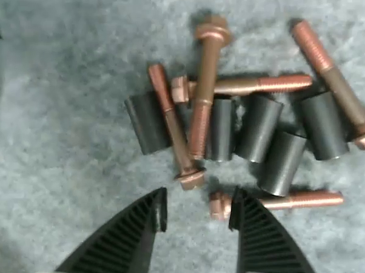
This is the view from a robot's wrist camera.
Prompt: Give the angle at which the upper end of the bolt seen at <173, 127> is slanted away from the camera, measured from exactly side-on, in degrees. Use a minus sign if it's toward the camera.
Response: 2

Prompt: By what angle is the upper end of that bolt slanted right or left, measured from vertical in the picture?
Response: 18 deg left

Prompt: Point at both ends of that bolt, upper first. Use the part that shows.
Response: <153, 64> and <193, 188>

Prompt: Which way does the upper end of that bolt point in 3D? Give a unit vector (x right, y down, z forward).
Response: (-0.30, -0.95, -0.01)

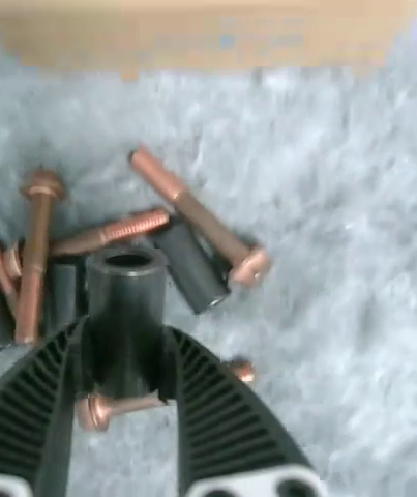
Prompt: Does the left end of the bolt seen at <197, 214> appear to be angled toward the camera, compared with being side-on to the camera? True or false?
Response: False

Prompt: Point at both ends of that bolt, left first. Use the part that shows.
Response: <132, 152> and <263, 276>

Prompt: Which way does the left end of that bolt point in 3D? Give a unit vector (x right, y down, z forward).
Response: (-0.69, -0.68, 0.23)

